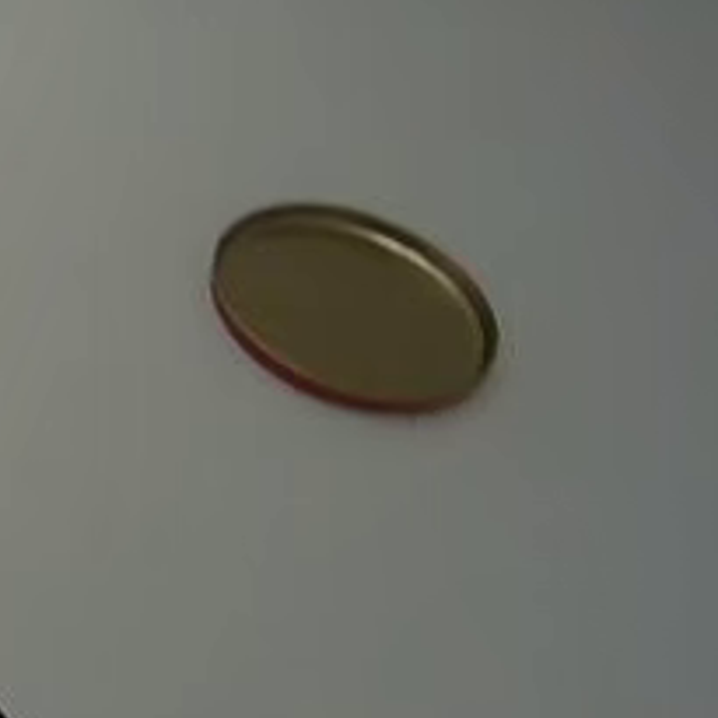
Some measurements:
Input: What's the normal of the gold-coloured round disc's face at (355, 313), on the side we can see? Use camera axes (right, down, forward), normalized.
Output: [0.35, -0.61, -0.72]
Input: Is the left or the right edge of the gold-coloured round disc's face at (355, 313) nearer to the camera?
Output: the left edge
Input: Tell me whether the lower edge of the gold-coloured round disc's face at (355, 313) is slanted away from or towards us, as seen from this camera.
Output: towards us
